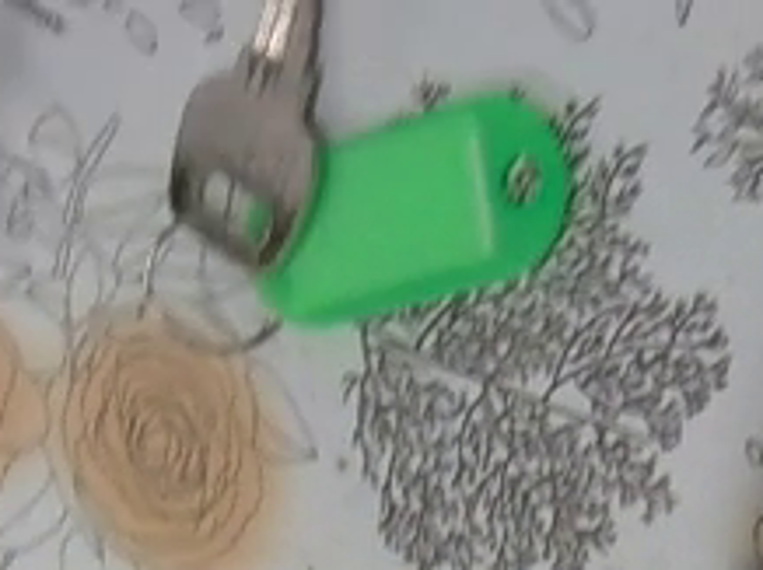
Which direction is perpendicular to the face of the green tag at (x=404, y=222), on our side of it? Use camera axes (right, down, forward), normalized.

[-0.55, -0.09, -0.83]

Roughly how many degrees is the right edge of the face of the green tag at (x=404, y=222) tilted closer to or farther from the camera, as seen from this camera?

Closer by 33°.

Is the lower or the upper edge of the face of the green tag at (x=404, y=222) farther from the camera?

Upper.

